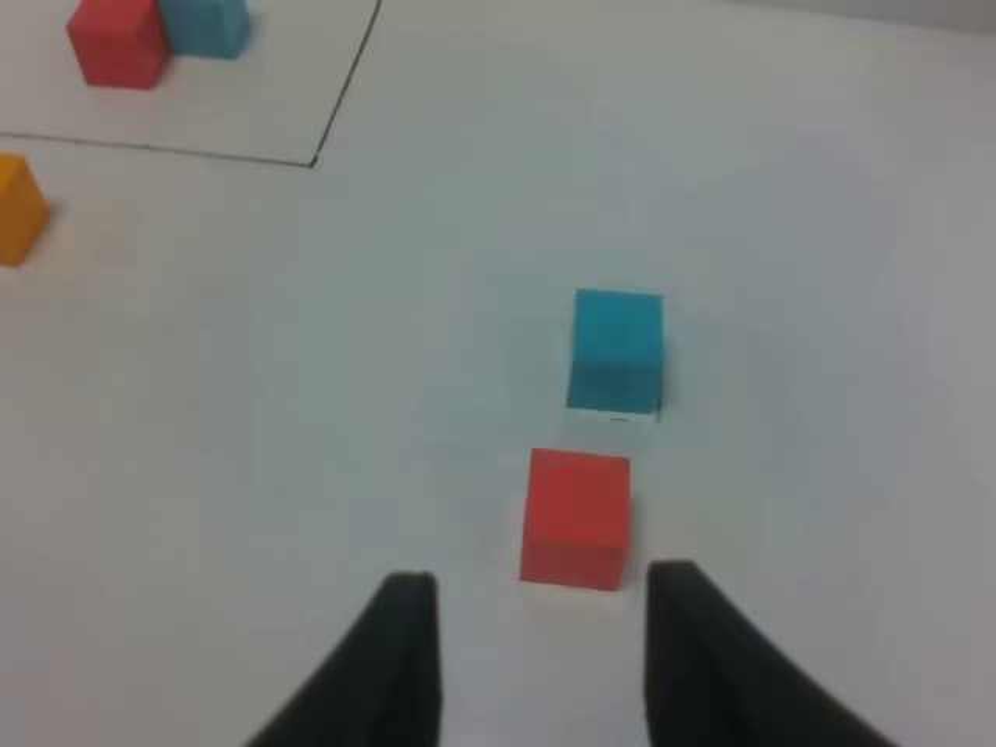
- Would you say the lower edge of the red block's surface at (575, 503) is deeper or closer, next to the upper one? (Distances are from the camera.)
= closer
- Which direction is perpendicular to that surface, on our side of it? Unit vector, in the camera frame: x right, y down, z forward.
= x=0.04, y=-0.55, z=-0.83
